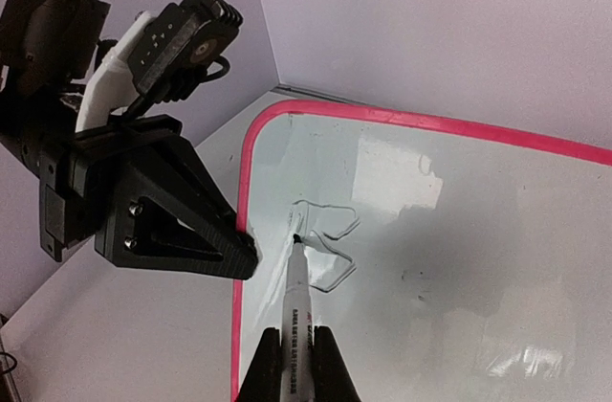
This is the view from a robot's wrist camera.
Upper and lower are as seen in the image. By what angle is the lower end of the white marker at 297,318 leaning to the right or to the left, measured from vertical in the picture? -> 1 degree to the left
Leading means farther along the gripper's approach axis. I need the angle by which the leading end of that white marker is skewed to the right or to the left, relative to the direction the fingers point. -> 0 degrees
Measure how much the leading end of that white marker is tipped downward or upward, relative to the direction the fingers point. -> 7 degrees downward
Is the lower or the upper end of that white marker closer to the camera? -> The lower end
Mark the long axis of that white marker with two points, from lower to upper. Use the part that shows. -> 296,401 and 298,234
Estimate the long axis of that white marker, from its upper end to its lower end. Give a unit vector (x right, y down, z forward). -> [0.02, 0.41, -0.91]
